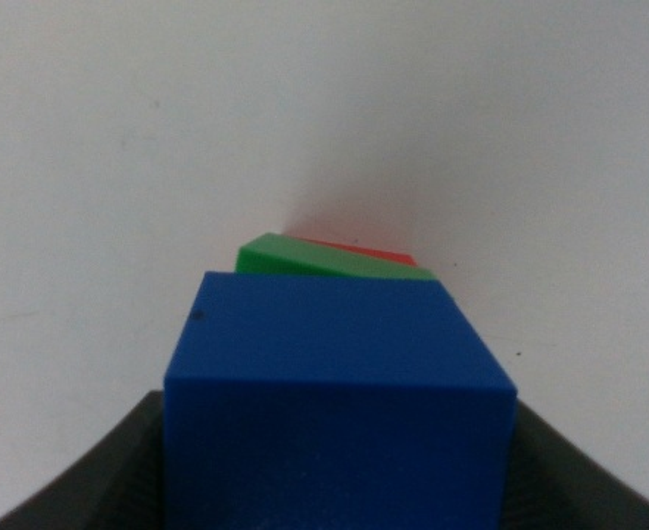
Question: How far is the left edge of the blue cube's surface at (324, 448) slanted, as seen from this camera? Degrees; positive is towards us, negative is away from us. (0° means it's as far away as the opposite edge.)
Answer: 7

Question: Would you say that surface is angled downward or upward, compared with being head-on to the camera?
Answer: Down

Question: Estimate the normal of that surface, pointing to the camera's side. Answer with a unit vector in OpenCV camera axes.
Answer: [0.11, 0.20, -0.97]

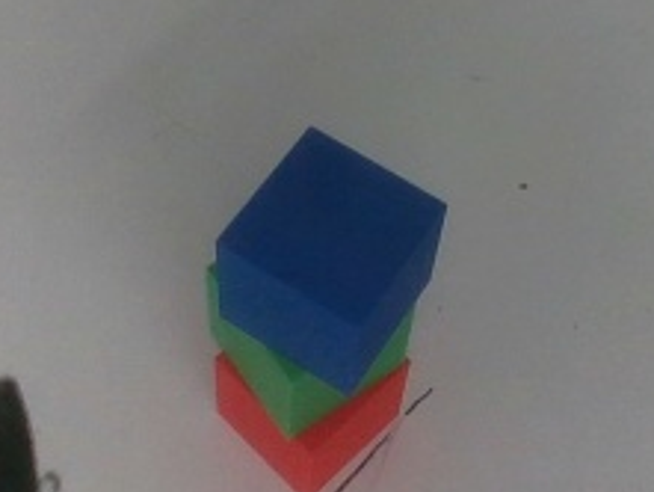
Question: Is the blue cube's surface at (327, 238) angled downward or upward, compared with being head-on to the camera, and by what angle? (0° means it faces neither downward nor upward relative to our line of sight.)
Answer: Up by 25 degrees

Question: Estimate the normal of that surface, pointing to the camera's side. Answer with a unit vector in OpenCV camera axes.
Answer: [-0.01, -0.42, -0.91]

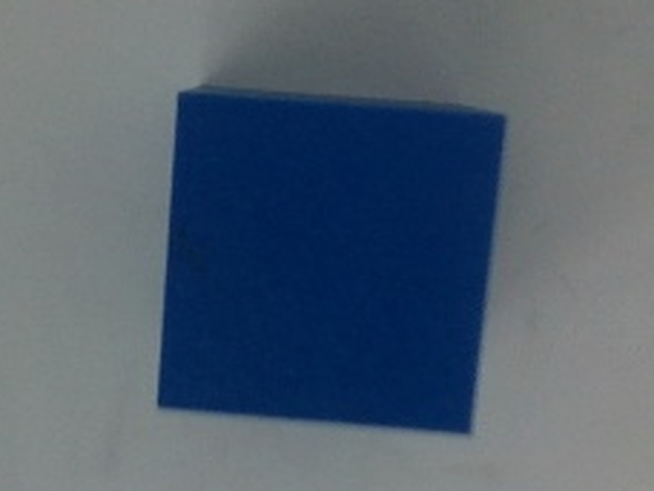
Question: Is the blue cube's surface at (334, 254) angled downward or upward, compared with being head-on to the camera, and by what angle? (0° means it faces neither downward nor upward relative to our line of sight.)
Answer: Down by 4 degrees

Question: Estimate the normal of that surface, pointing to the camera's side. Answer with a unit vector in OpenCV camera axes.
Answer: [0.05, 0.07, -1.00]

